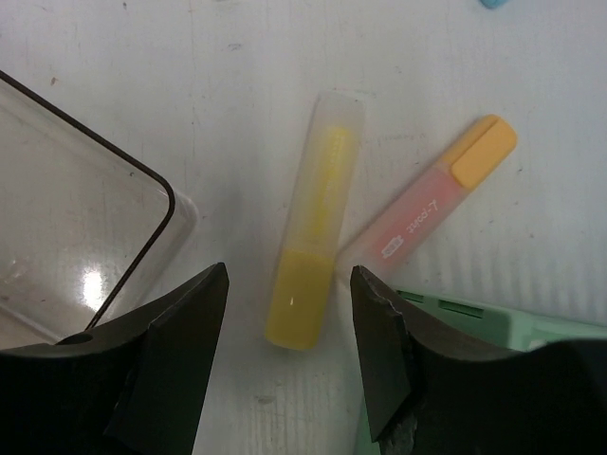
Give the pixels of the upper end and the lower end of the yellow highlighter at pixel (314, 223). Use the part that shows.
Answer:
(340, 95) and (289, 348)
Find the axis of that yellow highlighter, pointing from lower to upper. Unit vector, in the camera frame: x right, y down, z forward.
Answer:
x=0.20, y=-0.96, z=0.21
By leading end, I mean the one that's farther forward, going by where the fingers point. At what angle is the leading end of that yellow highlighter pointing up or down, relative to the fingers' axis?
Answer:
up by 28°
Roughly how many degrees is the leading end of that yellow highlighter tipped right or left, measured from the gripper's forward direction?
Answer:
right by 12°
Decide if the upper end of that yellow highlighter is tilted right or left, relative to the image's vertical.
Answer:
right
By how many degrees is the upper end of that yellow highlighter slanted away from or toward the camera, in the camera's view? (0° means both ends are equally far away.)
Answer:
away by 15°
